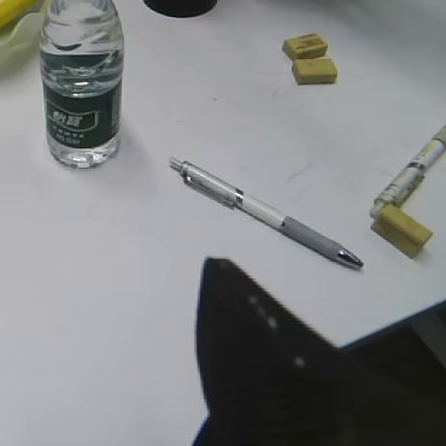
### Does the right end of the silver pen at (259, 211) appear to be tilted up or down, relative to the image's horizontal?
down

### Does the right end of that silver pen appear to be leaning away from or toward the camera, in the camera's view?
toward

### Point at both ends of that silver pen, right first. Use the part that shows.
(362, 266) and (168, 162)

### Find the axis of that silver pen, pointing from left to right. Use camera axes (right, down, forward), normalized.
(0.85, 0.48, -0.20)

